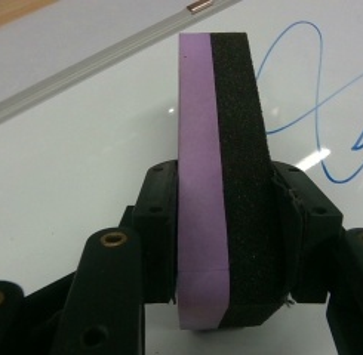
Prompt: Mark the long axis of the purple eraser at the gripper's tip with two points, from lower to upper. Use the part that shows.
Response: column 205, row 329 and column 194, row 34

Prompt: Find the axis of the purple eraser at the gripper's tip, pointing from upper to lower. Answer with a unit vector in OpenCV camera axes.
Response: [0.01, 0.87, -0.49]

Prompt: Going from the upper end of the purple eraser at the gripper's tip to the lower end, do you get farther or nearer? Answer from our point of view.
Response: Nearer

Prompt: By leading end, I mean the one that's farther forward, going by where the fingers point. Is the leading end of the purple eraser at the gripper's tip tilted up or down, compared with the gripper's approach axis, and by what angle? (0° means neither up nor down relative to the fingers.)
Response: Up by 43°

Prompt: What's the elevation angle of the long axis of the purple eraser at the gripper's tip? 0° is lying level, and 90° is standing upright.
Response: 2°

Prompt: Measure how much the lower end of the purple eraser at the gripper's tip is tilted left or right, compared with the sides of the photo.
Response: Right by 2°

